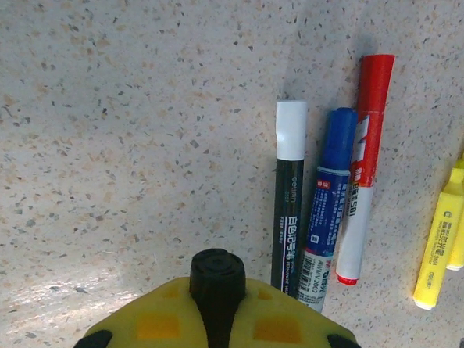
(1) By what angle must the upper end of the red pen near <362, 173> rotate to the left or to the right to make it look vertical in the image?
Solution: Turn it 9 degrees left.
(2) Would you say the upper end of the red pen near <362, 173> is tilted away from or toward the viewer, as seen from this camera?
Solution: Toward.
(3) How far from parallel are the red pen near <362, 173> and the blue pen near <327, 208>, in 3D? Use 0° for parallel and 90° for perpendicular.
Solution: 8 degrees.
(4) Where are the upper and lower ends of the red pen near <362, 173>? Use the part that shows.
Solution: <380, 54> and <344, 284>
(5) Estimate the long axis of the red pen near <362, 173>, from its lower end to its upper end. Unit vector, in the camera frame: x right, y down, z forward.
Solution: (0.04, -0.97, -0.22)
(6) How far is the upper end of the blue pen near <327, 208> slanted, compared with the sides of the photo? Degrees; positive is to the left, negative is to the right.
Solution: -11
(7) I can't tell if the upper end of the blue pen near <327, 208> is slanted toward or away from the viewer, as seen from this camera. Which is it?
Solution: Toward.
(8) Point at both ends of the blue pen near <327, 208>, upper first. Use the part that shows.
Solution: <346, 107> and <307, 308>
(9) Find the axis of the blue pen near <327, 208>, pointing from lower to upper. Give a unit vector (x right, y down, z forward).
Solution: (0.13, -0.98, -0.12)
